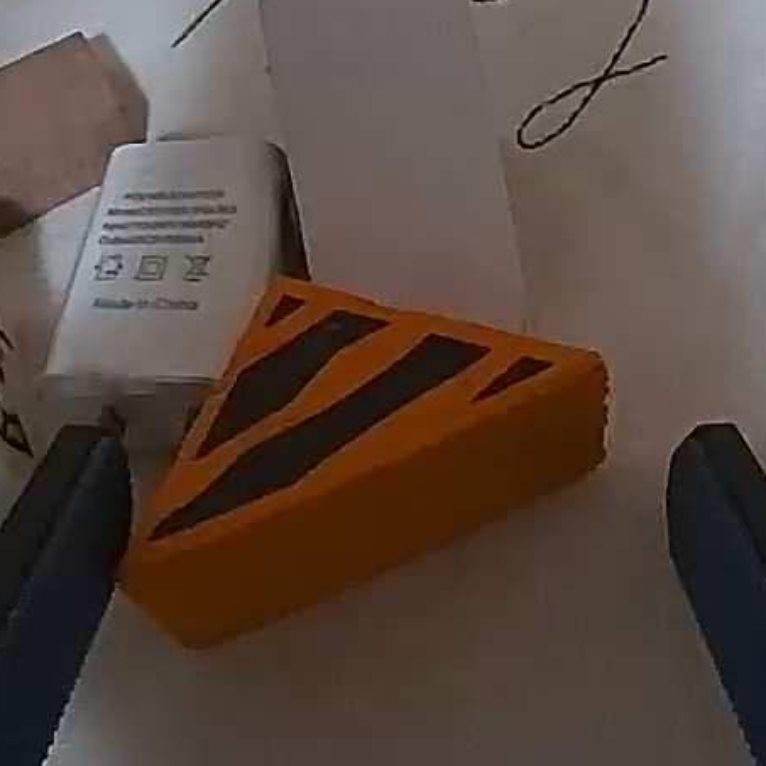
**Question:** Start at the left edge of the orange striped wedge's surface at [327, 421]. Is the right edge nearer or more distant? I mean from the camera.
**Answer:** nearer

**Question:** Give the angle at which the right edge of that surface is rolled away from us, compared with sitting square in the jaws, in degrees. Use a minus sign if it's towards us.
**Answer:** -13

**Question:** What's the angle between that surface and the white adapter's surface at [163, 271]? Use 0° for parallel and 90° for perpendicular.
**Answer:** 6 degrees

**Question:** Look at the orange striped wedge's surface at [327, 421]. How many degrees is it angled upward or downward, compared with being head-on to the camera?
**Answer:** up by 28 degrees

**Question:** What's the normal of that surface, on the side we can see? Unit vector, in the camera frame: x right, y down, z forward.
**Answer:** [-0.23, -0.49, -0.84]

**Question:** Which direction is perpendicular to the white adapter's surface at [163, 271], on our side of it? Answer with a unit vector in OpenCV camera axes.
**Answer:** [-0.12, -0.49, -0.87]

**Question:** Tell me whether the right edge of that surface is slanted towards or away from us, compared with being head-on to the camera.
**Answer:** towards

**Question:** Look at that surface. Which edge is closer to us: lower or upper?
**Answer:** lower

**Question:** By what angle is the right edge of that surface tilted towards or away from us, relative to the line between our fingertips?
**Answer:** towards by 6 degrees

